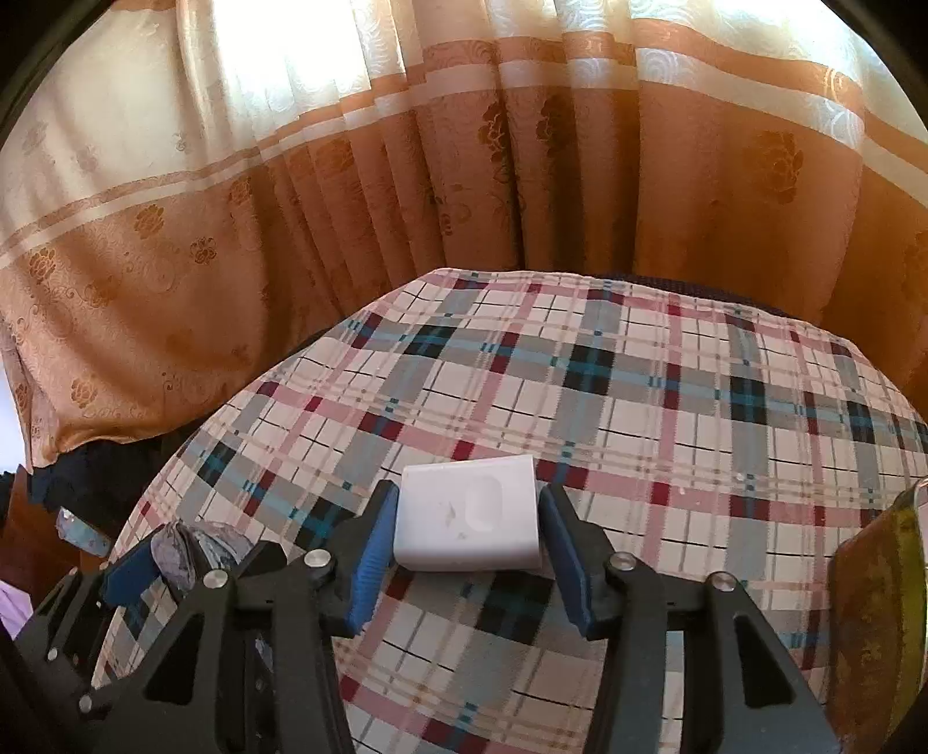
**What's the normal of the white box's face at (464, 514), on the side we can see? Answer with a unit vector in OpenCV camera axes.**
[-0.21, -0.66, -0.72]

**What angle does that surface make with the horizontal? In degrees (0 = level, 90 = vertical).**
3 deg.

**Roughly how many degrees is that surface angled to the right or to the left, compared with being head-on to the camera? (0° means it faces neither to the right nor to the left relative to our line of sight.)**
13 deg left.

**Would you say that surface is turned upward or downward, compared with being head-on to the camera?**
Up.

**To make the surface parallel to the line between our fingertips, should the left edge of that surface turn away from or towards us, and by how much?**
Turn it 12 deg towards us.

